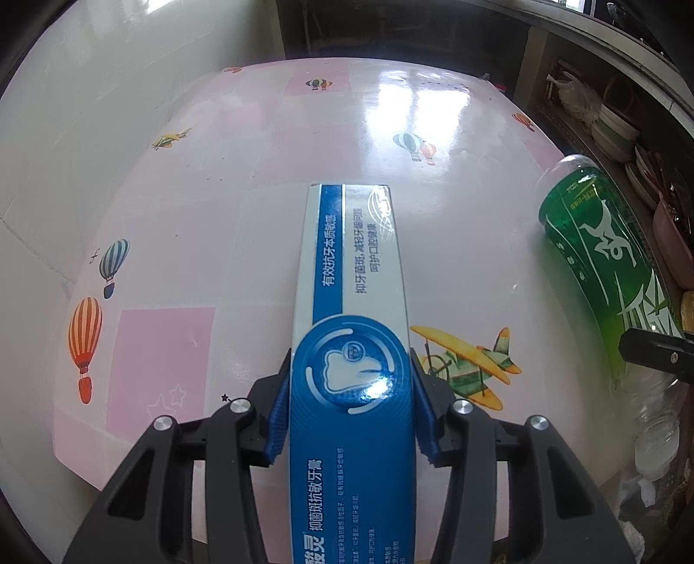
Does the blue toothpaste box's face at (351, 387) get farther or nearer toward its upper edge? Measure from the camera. Farther.
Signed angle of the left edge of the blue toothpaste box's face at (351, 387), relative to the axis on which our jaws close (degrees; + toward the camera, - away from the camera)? -2
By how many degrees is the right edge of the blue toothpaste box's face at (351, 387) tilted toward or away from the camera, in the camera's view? 0°.
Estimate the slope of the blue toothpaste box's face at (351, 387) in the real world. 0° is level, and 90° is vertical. 6°.
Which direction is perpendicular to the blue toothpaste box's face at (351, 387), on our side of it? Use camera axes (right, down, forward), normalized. [-0.01, -0.55, -0.83]
